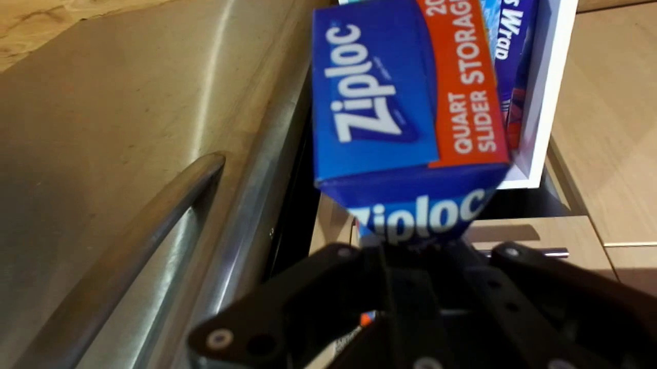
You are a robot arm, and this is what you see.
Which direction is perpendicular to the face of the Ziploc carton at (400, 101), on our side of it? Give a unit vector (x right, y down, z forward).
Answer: (-0.08, -0.32, -0.94)
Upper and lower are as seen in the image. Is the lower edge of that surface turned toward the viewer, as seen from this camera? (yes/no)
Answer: yes
